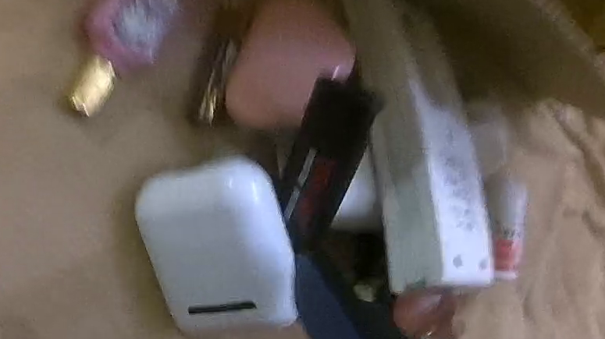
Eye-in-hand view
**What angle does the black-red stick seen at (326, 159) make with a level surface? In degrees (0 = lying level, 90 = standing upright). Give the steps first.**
Ends: lower (288, 249); upper (359, 68)
Axis, upper to lower (right, down, forward): [-0.34, 0.87, 0.35]
Up: [0.55, 0.06, -0.83]
Result: 25°

